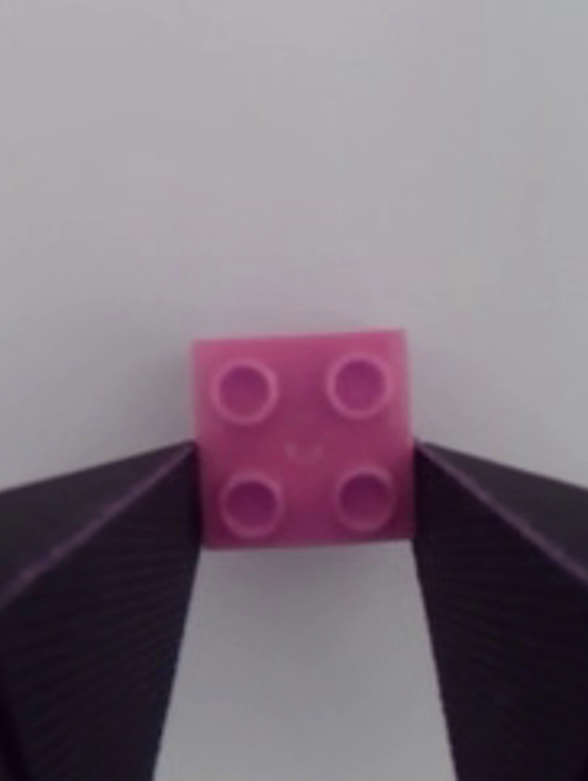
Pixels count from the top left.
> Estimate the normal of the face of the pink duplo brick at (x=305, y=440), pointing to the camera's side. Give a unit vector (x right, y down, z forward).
(-0.02, 0.04, -1.00)
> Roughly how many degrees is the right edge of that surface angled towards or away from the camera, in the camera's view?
0 degrees
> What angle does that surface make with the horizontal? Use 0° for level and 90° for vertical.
0 degrees
